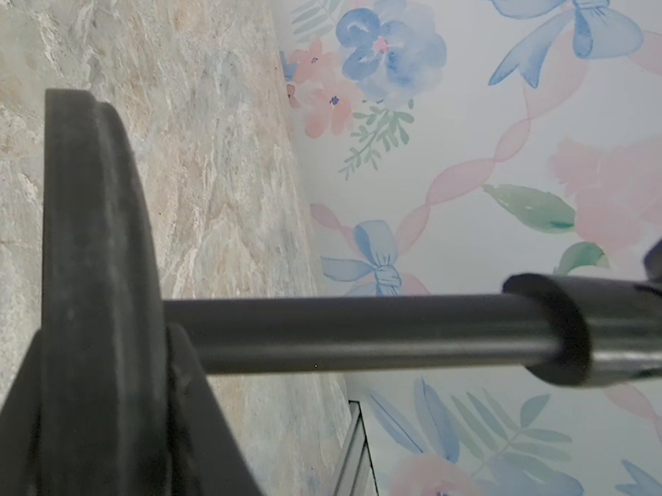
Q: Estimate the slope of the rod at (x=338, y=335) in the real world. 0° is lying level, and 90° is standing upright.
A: 52°
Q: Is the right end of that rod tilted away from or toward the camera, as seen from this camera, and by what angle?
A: Away by 30°
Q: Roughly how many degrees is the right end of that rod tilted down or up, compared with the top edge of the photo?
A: Up by 1°
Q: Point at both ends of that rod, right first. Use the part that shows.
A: (x=558, y=330) and (x=165, y=339)
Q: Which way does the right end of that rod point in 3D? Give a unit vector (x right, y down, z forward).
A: [0.88, -0.07, 0.46]
